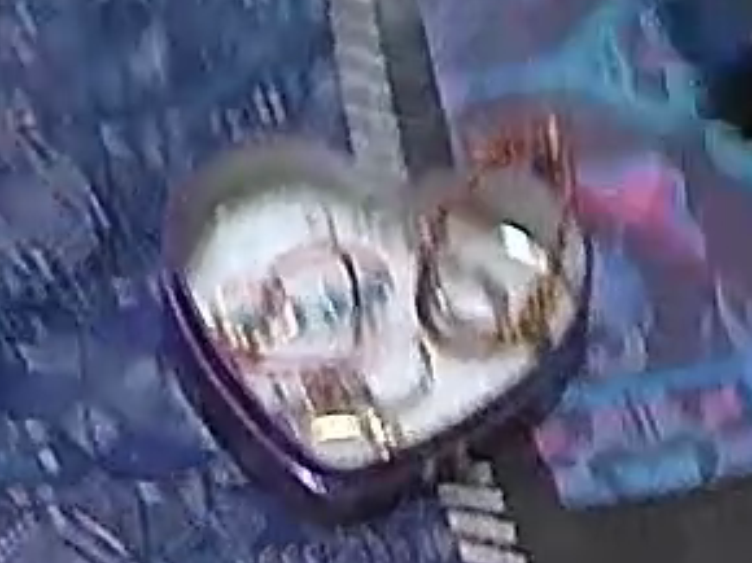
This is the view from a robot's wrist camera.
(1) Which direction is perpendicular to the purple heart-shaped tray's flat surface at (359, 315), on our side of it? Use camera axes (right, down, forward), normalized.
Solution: [0.04, -0.54, -0.84]
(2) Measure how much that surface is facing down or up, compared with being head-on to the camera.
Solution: 31° up
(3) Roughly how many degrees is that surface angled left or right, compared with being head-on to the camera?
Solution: 3° right
